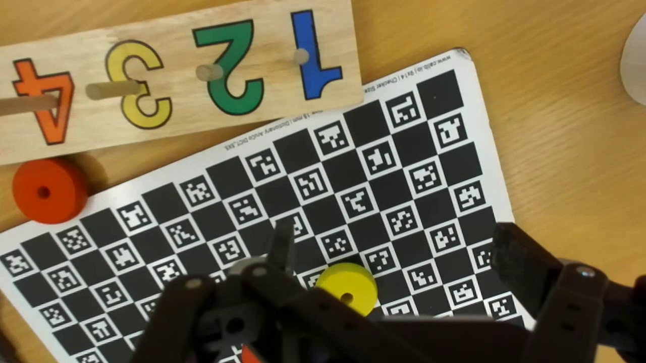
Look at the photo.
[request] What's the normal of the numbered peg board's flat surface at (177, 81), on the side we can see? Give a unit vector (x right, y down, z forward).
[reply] x=0.00, y=0.32, z=-0.95
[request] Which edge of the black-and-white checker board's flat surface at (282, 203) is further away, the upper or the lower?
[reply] the lower edge
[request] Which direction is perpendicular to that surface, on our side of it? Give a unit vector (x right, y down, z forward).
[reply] x=0.00, y=0.31, z=-0.95
